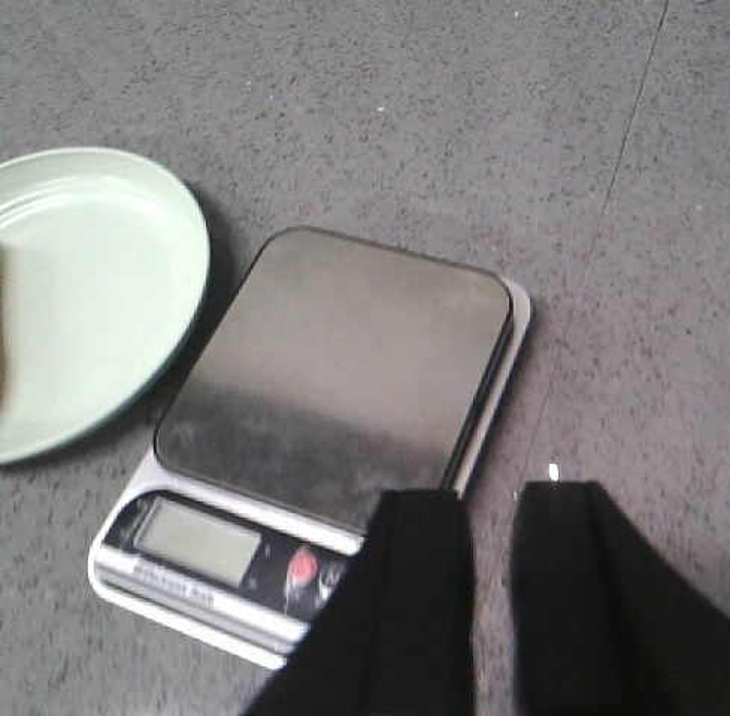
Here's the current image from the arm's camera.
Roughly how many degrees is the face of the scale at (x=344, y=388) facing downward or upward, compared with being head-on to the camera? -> up by 24°
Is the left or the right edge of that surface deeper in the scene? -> left
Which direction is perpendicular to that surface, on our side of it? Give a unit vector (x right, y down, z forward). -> x=-0.21, y=-0.43, z=-0.88
